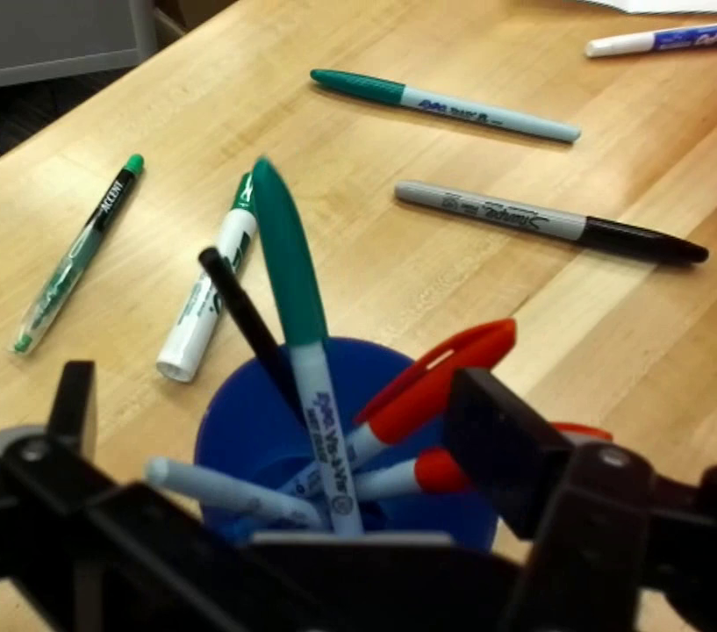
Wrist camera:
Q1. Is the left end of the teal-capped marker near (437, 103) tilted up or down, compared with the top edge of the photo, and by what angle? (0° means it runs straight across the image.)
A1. 13 deg up

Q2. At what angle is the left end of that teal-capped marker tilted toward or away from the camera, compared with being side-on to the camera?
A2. 1 deg away

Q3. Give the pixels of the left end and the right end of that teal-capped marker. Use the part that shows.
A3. (310, 74) and (579, 136)

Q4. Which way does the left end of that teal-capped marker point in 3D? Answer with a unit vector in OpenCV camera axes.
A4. (-0.94, -0.33, 0.01)

